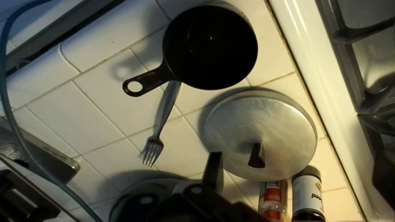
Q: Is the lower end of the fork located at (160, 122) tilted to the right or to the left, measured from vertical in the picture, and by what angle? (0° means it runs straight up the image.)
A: 18° left.
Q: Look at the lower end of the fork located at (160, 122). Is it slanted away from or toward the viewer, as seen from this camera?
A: Away.
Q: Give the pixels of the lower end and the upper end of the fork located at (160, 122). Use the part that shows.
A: (146, 166) and (174, 79)
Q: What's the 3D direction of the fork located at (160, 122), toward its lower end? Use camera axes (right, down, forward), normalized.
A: x=-0.30, y=0.72, z=0.63
